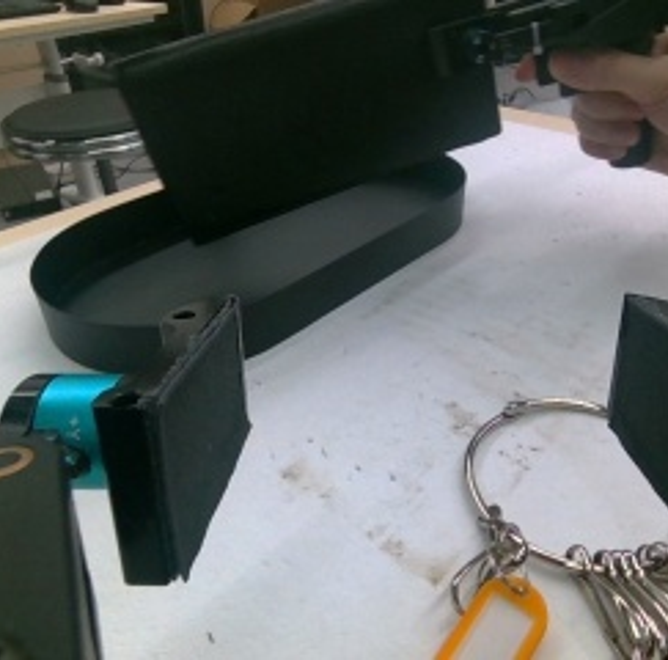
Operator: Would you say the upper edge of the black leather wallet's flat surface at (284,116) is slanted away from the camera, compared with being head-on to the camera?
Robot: Nope
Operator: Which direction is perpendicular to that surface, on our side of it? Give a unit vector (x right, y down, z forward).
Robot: (0.17, 0.56, -0.81)
